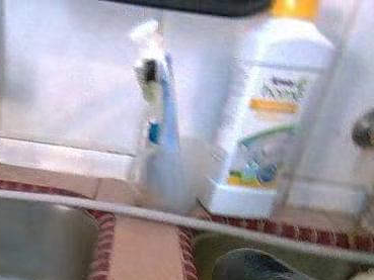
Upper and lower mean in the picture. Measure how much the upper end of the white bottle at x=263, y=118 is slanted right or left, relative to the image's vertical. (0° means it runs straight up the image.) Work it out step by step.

Ends: upper x=299, y=0; lower x=233, y=218
Result: Right by 17 degrees

